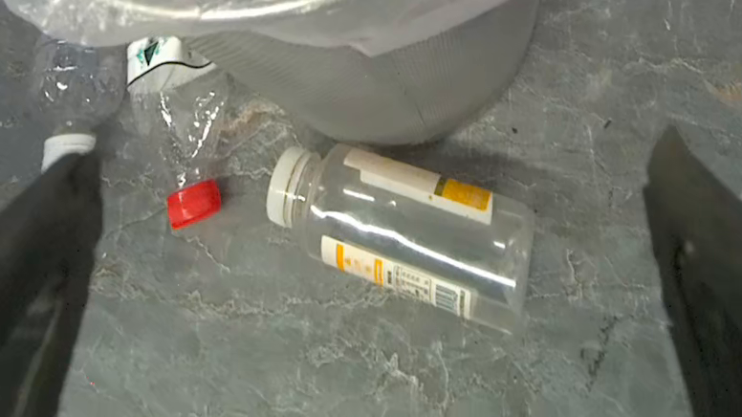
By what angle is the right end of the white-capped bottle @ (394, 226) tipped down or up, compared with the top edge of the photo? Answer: Down by 22 degrees
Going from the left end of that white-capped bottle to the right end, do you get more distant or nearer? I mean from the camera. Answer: Nearer
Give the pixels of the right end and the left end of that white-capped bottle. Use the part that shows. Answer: (528, 280) and (271, 176)
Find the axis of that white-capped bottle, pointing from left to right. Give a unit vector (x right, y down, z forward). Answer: (0.92, 0.30, -0.27)
